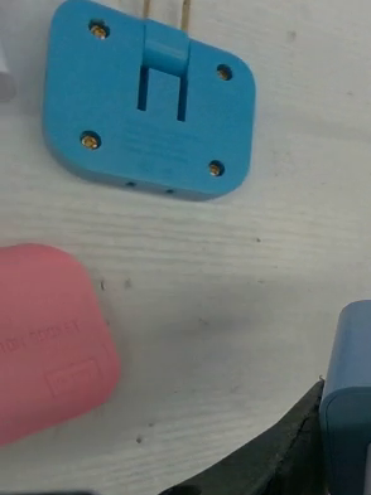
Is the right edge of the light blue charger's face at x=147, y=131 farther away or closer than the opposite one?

farther away

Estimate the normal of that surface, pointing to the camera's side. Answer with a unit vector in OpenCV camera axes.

x=0.25, y=-0.03, z=-0.97

